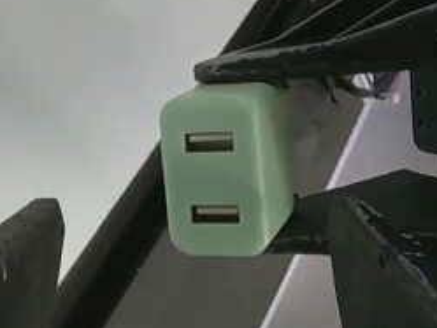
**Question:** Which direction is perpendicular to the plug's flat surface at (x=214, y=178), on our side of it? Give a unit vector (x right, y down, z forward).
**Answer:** [-0.11, 0.20, -0.97]

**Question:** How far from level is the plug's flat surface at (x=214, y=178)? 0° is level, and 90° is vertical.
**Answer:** 59 degrees.

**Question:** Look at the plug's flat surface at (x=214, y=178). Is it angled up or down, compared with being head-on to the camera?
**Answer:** Down.

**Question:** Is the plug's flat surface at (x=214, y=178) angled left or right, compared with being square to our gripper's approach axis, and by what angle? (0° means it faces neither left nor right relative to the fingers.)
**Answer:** Left by 10 degrees.

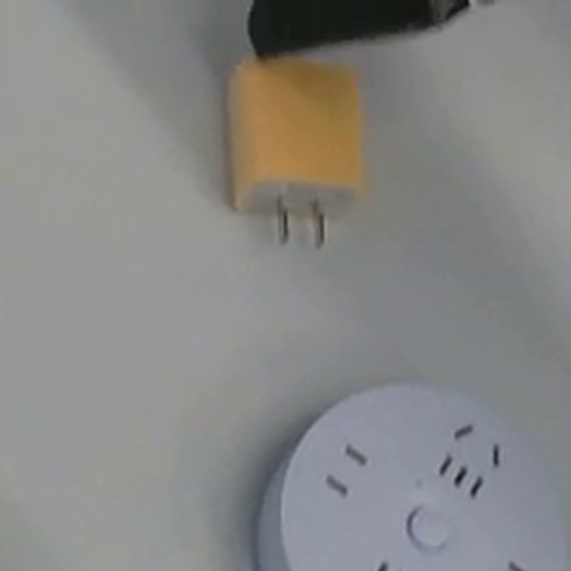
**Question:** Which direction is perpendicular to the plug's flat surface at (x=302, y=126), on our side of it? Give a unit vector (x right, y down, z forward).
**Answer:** [0.24, -0.38, -0.89]

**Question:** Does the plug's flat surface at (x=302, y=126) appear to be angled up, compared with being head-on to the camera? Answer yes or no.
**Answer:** Yes.

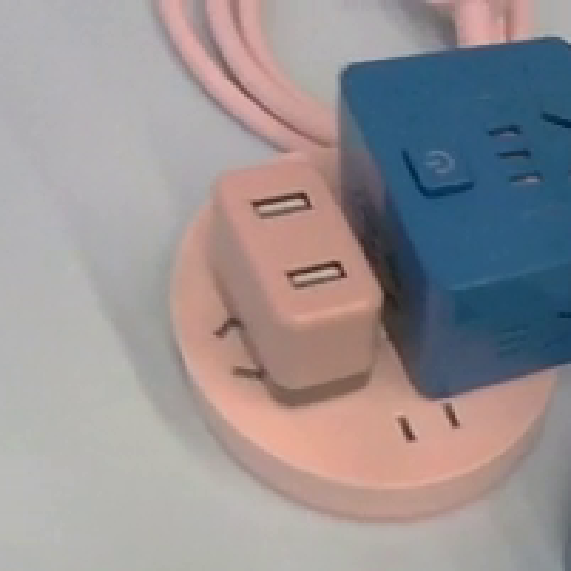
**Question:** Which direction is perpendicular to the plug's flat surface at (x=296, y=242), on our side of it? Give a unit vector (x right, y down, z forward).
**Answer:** [0.01, -0.50, -0.87]

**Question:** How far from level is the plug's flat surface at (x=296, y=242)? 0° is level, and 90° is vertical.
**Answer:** 3 degrees.

